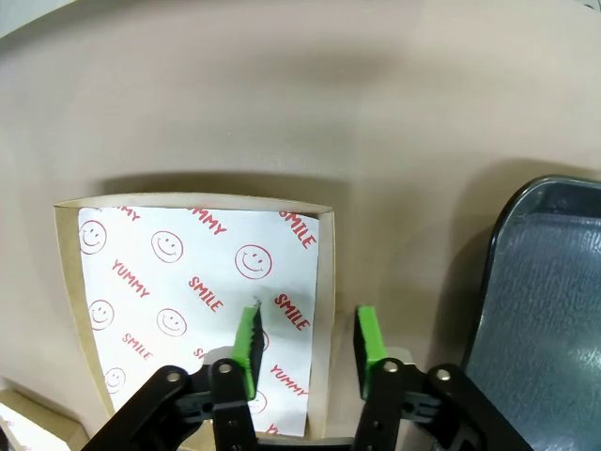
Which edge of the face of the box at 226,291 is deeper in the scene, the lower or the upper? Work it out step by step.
Normal (right, down, forward): [-0.10, 0.25, -0.96]
Result: lower
